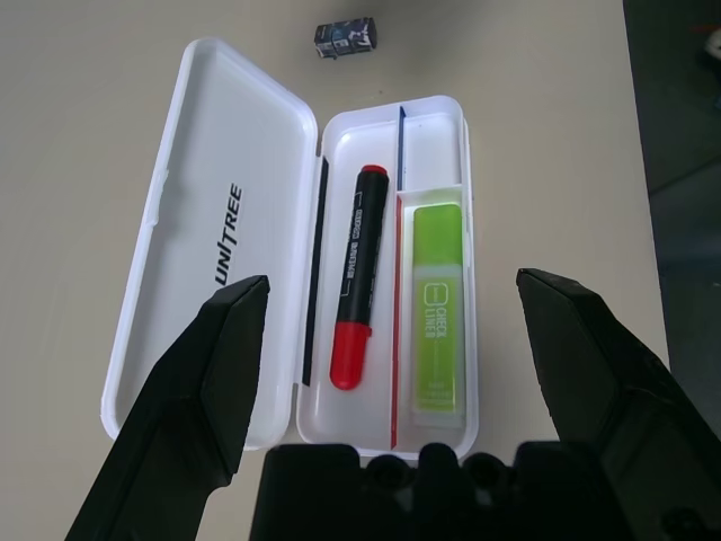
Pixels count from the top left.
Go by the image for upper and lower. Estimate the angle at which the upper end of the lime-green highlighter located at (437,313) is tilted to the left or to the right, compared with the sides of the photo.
0 degrees

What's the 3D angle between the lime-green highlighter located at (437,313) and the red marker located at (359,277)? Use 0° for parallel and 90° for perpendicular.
11 degrees

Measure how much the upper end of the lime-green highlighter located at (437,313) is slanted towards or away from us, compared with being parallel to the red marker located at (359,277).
away from us by 8 degrees

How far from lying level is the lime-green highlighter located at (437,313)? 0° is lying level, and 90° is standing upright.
2 degrees

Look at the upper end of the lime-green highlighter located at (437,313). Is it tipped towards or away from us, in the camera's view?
away from us

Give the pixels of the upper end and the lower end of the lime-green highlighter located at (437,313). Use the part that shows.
(438,204) and (437,427)

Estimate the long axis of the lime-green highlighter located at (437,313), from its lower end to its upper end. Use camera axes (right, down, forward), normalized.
(0.05, -0.95, 0.31)

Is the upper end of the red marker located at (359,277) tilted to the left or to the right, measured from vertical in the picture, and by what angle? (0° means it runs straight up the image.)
to the right by 9 degrees

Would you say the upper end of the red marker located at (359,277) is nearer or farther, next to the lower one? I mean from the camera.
farther

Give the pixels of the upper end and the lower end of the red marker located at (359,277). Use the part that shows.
(377,166) and (341,389)

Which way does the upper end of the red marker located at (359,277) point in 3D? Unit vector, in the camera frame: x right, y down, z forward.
(0.16, -0.97, 0.16)

